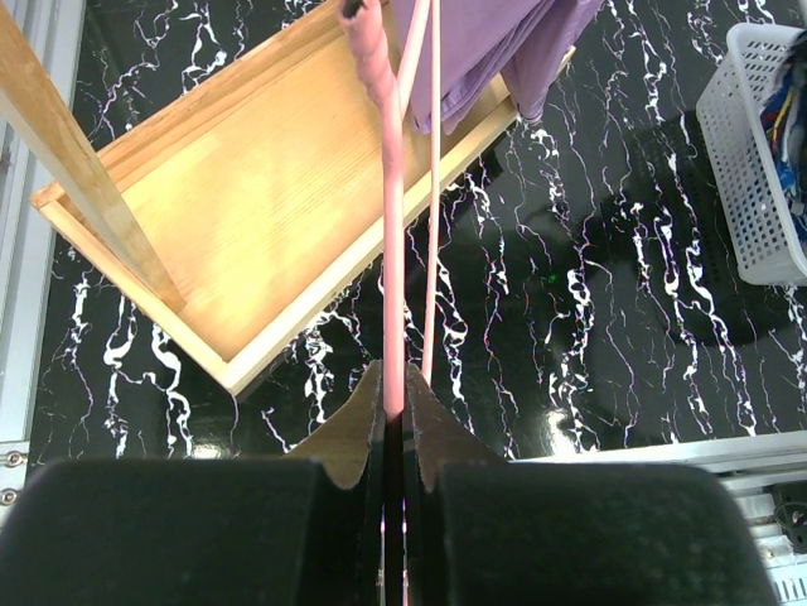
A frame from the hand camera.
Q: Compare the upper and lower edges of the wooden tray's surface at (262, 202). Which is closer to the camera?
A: Lower
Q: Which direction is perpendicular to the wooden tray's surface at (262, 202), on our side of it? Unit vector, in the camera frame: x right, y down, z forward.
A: [0.21, -0.30, -0.93]
